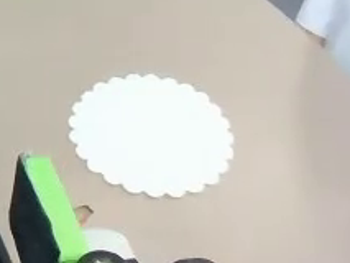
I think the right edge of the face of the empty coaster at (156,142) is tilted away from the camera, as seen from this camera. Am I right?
yep
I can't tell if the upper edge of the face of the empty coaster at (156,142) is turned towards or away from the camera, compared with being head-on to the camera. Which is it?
away
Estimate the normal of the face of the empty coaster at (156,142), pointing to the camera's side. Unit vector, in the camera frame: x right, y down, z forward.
(0.21, -0.72, -0.66)
